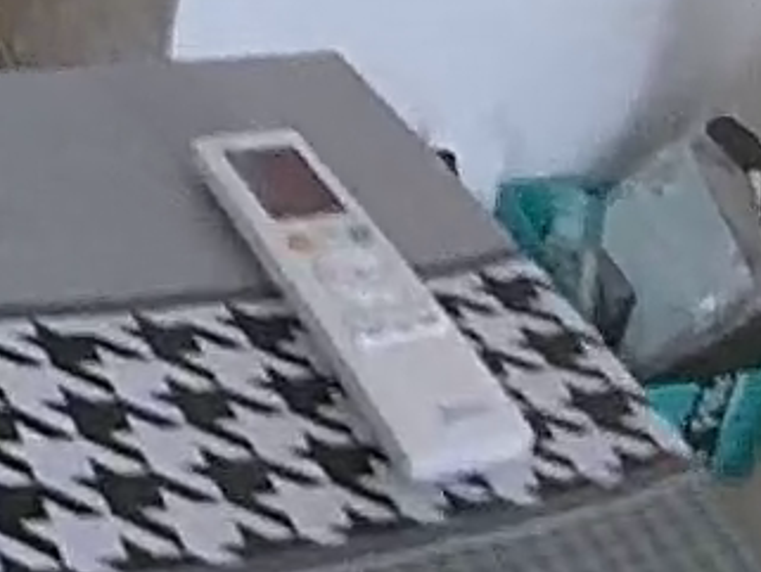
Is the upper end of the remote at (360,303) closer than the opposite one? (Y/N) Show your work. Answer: Ends: upper (218,121); lower (494,487)
Axis, lower to upper (right, down, forward): x=-0.49, y=-0.57, z=0.65
Result: N
